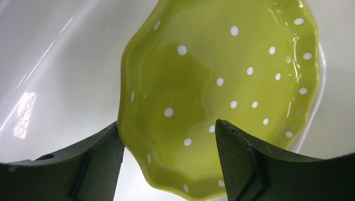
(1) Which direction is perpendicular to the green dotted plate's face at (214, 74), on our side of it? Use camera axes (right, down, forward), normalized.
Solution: (0.32, 0.21, -0.92)
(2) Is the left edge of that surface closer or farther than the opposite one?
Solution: Closer
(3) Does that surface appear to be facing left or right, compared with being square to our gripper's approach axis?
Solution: Right
